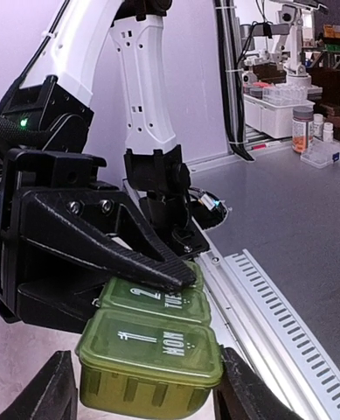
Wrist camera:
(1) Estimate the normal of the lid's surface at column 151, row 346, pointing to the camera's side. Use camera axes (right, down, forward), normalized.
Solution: [0.21, -0.95, -0.24]
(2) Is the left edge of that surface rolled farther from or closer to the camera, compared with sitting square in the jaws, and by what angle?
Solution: Closer by 12 degrees.
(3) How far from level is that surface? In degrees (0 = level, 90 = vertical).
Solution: 28 degrees.
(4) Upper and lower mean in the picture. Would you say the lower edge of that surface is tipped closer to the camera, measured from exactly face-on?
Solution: Yes.
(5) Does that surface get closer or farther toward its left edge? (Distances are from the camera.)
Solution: Closer.
